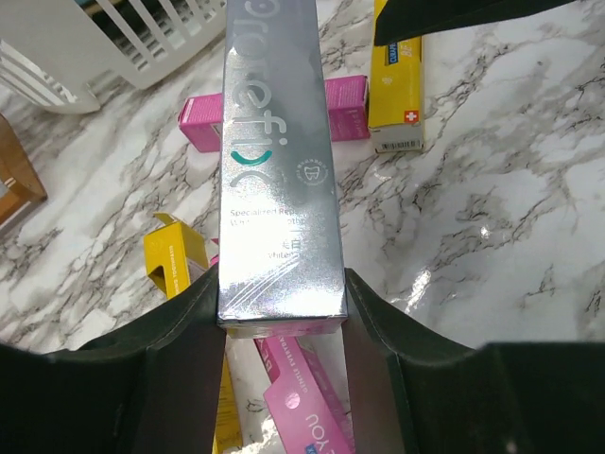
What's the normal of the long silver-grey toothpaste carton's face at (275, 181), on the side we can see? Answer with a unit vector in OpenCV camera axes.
x=0.06, y=-0.41, z=-0.91
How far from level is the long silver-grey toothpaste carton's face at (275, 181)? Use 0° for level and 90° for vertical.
19 degrees.
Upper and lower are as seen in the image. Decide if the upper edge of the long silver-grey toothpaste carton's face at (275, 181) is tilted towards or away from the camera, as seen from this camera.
Away.
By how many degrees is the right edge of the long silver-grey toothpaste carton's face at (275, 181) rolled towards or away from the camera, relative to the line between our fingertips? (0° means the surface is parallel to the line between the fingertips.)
Away by 4 degrees.
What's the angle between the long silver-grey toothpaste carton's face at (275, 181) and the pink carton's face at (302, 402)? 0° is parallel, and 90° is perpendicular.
20 degrees.
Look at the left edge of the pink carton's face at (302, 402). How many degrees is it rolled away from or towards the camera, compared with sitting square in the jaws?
Away by 16 degrees.
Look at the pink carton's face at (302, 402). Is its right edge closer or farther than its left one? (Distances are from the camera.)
Closer.
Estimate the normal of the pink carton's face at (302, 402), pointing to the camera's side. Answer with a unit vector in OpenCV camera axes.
x=-0.29, y=-0.39, z=-0.87
